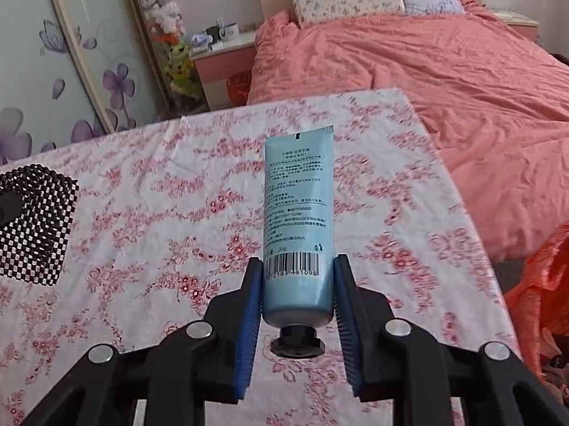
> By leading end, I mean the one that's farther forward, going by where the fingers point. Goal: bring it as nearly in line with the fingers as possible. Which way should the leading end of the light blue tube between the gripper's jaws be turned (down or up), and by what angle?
Turn it down by 33 deg.
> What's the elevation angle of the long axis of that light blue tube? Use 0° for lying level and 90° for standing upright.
7 deg.
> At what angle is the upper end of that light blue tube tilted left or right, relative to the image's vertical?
Right by 1 deg.
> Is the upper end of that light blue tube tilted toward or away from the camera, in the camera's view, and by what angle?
Away by 39 deg.
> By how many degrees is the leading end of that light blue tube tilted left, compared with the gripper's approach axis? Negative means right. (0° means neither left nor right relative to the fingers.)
-1
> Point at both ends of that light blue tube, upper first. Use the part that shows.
(300,124) and (298,328)
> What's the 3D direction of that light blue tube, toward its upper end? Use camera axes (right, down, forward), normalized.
x=0.04, y=-0.79, z=0.61
